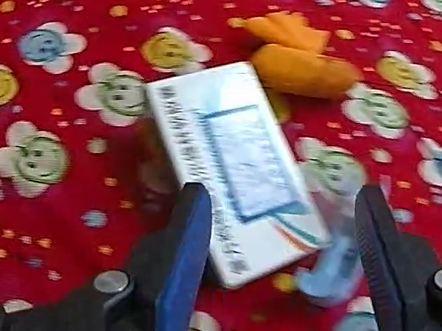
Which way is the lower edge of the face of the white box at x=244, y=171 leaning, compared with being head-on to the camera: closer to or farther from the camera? closer
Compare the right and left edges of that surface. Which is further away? right
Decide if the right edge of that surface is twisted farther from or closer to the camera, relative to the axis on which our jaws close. farther
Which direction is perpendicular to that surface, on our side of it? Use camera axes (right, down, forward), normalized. (0.26, -0.30, -0.92)
